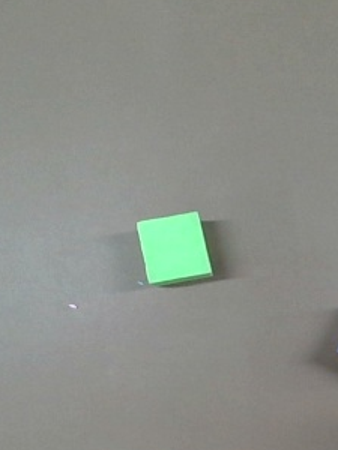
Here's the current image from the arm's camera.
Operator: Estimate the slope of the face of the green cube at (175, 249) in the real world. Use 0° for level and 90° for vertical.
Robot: 2°
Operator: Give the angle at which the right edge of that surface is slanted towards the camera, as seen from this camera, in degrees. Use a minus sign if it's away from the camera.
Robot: 3
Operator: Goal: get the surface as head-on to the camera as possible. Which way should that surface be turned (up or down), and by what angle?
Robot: turn it down by 6°
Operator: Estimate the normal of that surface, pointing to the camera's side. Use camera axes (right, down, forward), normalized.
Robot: x=-0.07, y=-0.15, z=-0.99
